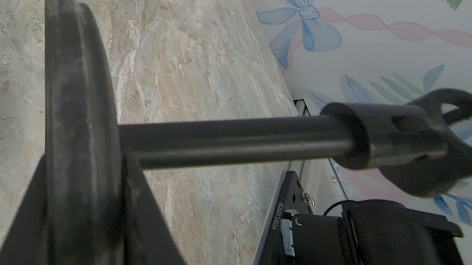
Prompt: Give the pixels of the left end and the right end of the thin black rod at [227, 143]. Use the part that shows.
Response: [120, 149] and [359, 136]

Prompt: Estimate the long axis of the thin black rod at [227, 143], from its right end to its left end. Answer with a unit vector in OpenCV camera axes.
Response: (-0.85, 0.11, -0.51)

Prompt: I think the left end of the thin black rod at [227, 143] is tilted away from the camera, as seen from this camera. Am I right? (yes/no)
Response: no

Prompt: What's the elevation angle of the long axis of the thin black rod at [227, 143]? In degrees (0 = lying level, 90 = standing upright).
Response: 34°

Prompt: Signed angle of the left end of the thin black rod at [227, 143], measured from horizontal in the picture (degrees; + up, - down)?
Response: -3

